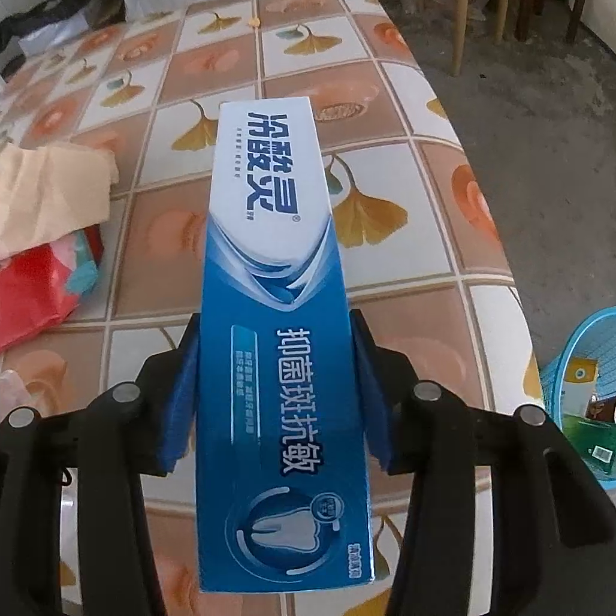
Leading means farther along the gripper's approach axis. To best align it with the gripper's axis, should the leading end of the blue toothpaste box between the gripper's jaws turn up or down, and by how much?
turn it down by 41°
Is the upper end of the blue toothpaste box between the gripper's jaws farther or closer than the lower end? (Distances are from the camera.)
farther
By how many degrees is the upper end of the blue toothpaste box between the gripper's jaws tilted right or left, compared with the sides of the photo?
left by 1°
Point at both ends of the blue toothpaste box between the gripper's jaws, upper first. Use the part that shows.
x=270, y=98 and x=281, y=593
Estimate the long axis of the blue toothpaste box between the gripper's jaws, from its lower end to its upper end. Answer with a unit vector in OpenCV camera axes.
[-0.06, -0.92, 0.38]
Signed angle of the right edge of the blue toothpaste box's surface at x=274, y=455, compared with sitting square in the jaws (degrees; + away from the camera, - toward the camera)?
-3
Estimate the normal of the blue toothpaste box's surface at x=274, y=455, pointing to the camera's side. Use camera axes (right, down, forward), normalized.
[0.02, -0.43, -0.90]
